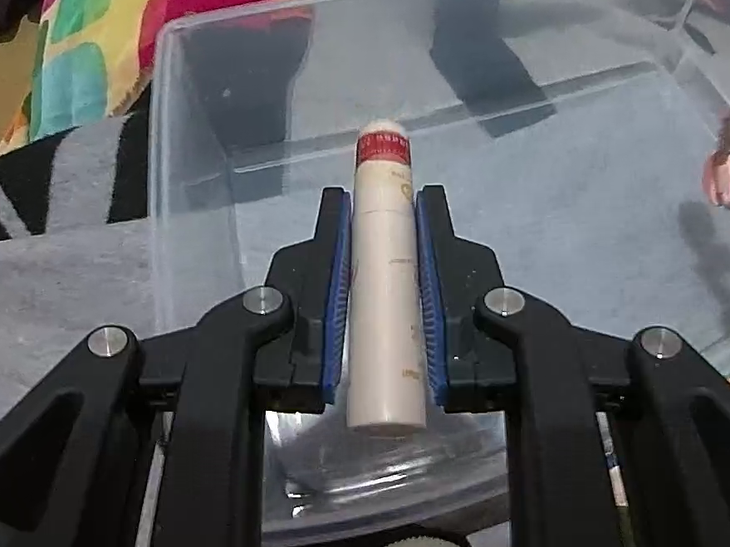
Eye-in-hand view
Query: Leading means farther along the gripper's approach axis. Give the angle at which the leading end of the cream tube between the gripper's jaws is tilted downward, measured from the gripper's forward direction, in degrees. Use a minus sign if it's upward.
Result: -21
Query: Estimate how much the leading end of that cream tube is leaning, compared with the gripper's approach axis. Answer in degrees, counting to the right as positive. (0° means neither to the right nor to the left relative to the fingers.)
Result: -1
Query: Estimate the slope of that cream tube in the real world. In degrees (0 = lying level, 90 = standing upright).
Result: 11°
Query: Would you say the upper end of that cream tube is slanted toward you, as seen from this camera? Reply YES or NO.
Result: NO
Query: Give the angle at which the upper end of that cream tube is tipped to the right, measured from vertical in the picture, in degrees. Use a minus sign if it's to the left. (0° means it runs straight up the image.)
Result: -2
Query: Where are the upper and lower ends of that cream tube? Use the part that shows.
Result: [380, 120] and [388, 435]
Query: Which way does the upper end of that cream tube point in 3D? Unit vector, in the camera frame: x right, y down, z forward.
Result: [0.00, -0.85, 0.52]
